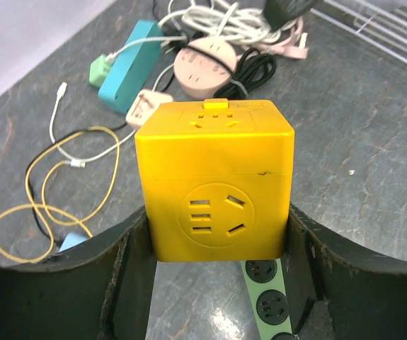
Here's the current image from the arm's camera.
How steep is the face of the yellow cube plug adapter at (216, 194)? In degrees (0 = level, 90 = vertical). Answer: 45 degrees.
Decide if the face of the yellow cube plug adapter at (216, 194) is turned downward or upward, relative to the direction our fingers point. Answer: Up.
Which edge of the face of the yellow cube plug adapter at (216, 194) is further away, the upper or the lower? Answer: Lower.
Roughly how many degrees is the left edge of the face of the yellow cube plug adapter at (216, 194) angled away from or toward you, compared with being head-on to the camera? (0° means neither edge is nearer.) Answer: 1 degree away.
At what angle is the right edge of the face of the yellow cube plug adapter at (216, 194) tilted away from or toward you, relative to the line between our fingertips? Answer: 0 degrees.
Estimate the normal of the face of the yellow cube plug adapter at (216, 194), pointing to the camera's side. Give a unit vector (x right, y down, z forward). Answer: (-0.06, 0.42, -0.90)
